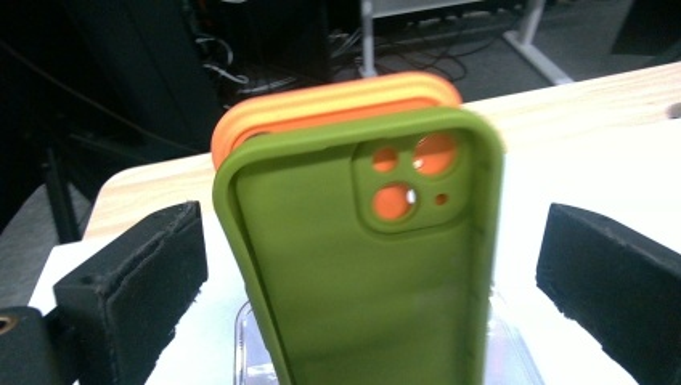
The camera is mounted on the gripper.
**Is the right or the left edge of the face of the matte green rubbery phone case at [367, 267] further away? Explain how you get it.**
Normal (right, down, forward): [0.12, 0.44, -0.89]
Result: Right.

